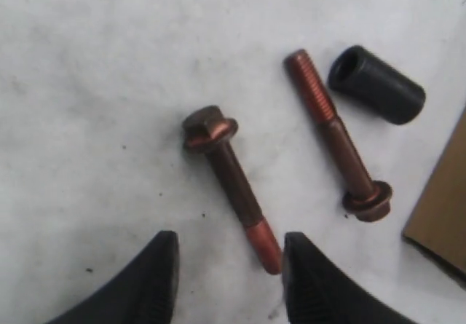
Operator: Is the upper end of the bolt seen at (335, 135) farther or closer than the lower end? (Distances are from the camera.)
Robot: closer
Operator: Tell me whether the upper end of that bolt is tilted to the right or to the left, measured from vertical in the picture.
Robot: to the left
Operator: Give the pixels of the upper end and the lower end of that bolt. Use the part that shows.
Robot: (294, 53) and (378, 219)
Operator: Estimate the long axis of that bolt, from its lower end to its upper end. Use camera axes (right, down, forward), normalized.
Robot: (-0.51, -0.78, -0.35)
